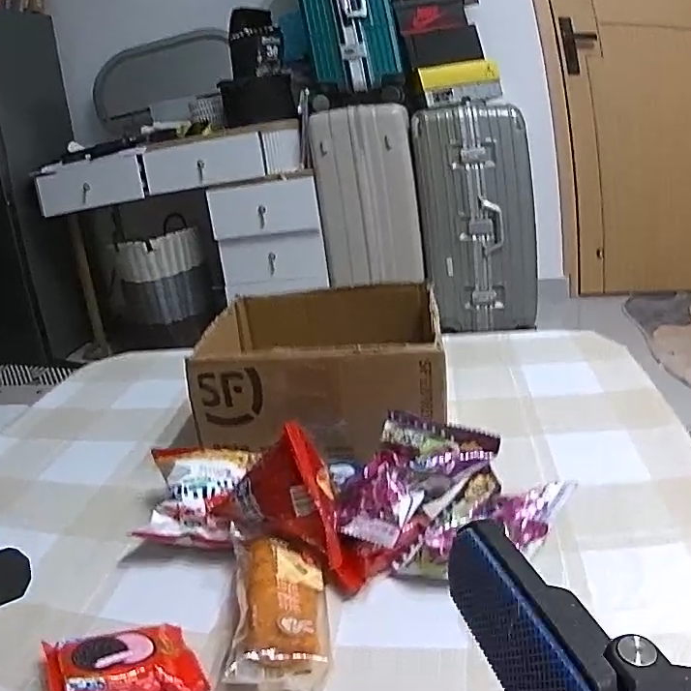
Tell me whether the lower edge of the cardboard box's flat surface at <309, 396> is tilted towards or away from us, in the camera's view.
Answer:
Away
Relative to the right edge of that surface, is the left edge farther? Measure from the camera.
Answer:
Yes
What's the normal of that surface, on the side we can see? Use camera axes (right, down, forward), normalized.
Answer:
x=-0.15, y=0.34, z=-0.93
